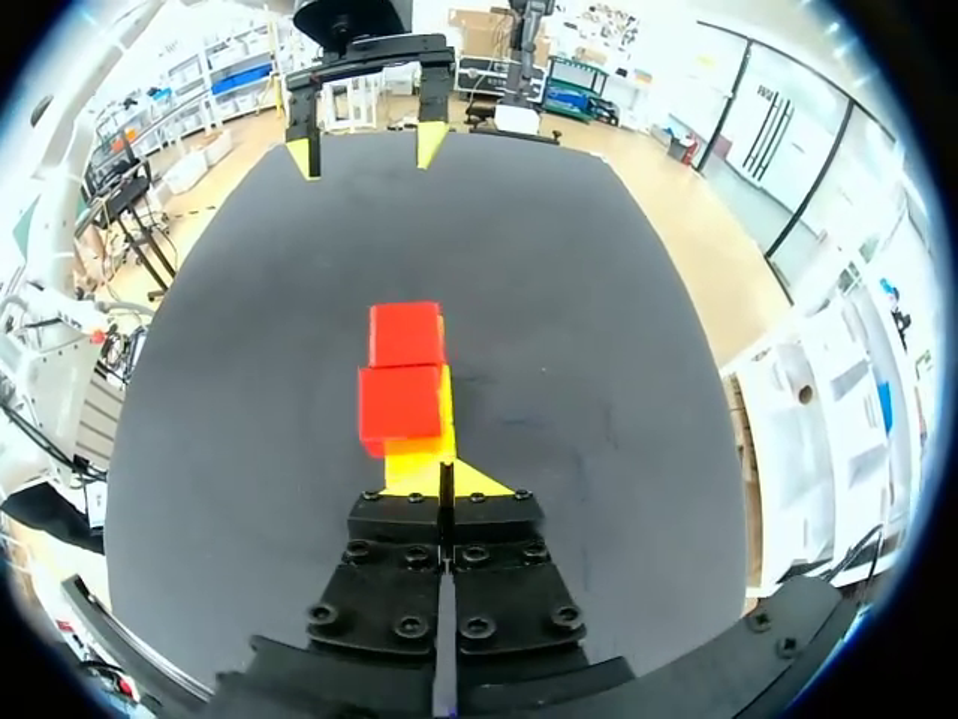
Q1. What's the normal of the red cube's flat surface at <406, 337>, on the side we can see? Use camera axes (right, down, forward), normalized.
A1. (0.13, -0.45, -0.88)

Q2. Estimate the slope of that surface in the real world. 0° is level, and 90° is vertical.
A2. 1 degree.

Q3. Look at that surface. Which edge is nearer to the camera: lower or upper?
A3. Lower.

